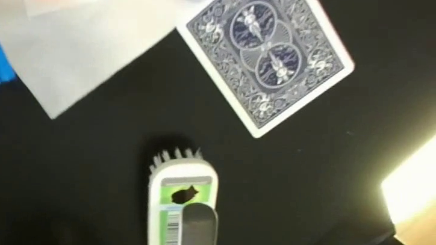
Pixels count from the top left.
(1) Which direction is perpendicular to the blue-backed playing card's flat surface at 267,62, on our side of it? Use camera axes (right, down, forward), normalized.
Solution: (0.31, 0.31, -0.90)
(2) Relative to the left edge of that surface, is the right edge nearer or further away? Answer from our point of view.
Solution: Further away
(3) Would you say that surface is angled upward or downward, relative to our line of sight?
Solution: Down
